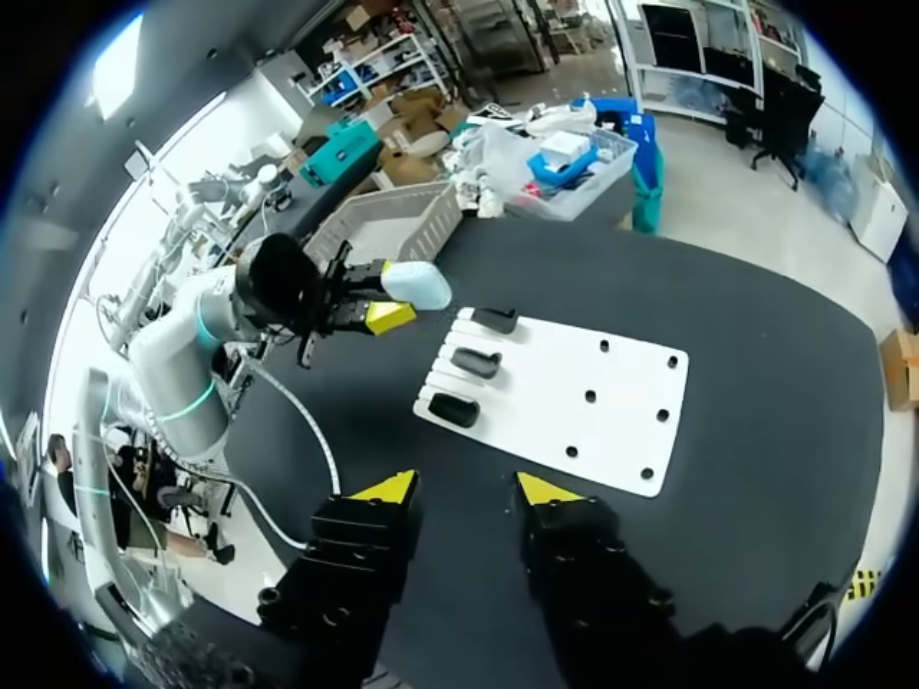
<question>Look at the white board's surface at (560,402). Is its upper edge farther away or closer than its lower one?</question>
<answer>Farther away</answer>
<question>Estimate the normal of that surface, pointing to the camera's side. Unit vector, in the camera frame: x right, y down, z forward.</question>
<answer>(-0.40, -0.47, -0.79)</answer>
